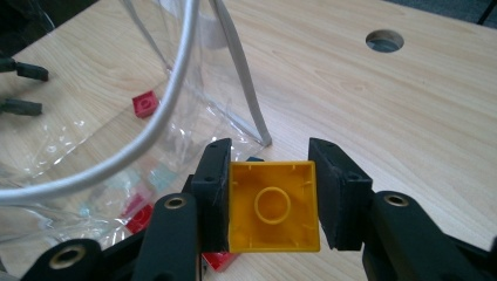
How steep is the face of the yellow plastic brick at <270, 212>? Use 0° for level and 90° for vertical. 20 degrees.
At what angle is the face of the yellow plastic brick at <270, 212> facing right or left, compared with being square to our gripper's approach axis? Left by 1 degree.
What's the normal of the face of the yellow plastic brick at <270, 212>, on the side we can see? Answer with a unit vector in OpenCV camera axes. [-0.01, -0.22, -0.97]
